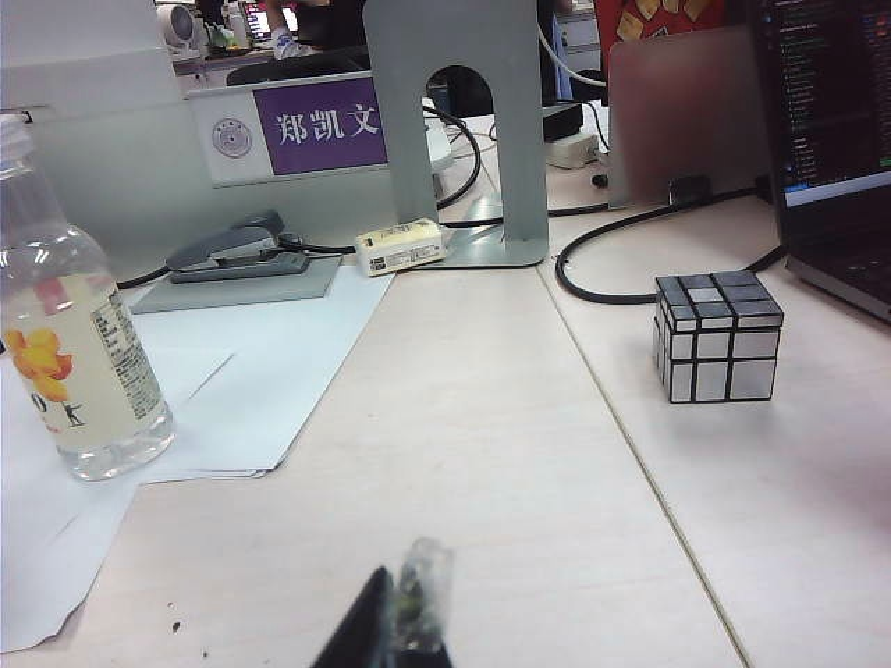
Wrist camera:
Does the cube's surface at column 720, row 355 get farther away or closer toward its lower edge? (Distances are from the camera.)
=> farther away
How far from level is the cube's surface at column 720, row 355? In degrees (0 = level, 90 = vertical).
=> 89 deg
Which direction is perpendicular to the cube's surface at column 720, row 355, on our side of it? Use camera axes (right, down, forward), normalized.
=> [-0.10, 0.49, -0.87]
